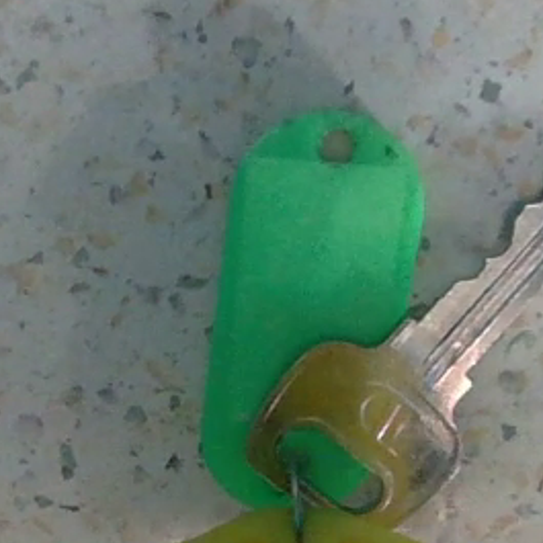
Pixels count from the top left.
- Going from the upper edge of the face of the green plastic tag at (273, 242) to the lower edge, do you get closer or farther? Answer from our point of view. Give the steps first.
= Normal (right, down, forward): (-0.09, 0.22, -0.97)
Result: Farther
